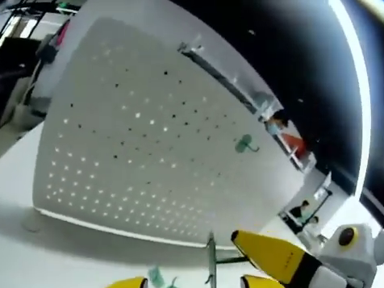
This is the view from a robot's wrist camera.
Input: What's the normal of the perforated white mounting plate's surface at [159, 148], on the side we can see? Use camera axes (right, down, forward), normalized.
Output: [0.34, 0.39, -0.86]
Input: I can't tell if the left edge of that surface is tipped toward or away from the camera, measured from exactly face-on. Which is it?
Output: toward
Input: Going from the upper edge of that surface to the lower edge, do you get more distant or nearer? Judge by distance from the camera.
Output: more distant
